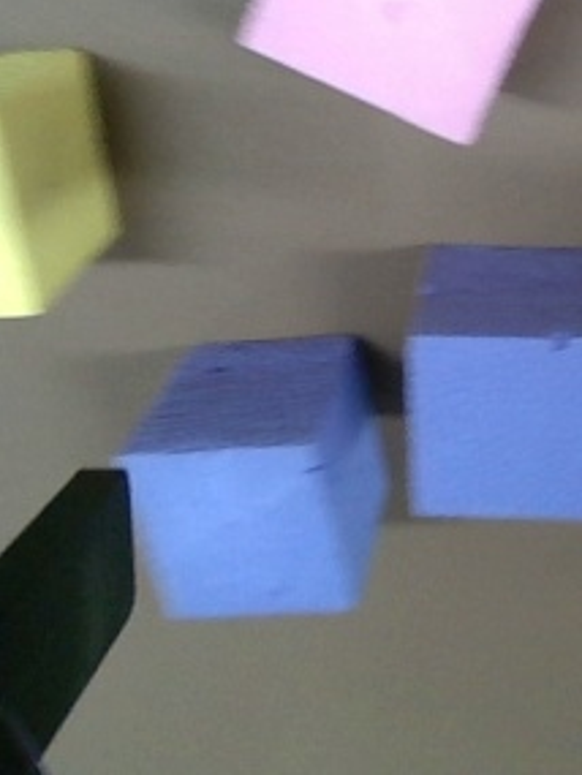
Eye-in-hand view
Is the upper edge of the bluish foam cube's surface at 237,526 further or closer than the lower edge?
Closer
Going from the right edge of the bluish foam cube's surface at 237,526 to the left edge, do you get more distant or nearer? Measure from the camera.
More distant
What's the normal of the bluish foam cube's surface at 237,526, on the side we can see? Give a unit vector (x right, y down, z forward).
[-0.21, 0.54, -0.82]
